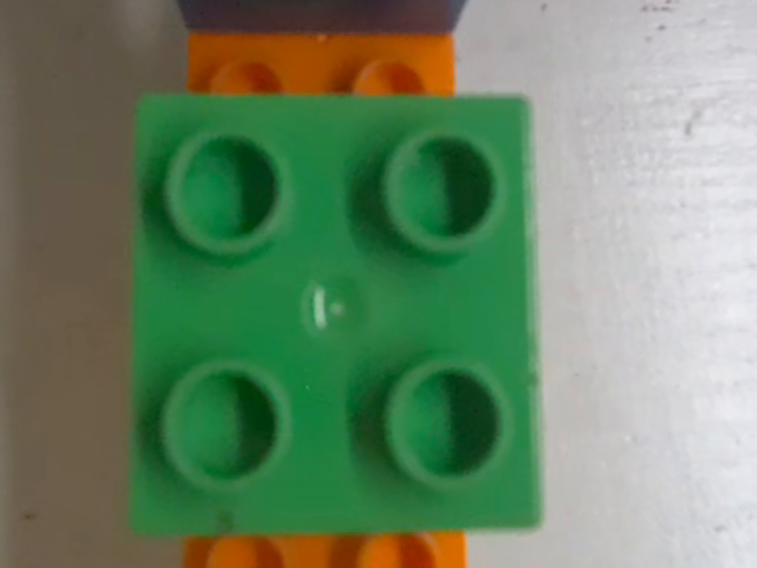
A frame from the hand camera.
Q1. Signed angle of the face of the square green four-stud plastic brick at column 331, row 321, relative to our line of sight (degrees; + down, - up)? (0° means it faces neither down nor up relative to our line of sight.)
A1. -2

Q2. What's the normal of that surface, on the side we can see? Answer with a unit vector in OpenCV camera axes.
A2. (0.02, -0.07, -1.00)

